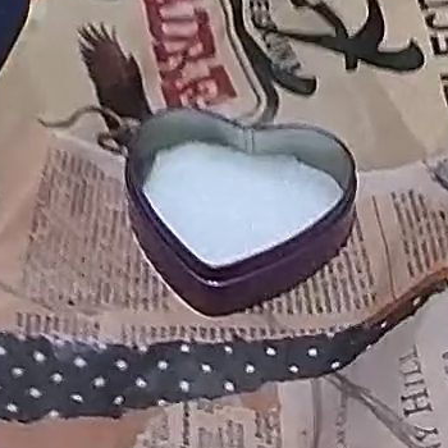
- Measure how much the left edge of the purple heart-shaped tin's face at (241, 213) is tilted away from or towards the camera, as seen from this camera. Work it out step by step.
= Normal (right, down, forward): x=-0.02, y=-0.73, z=-0.69
Result: 1 deg away from the camera.
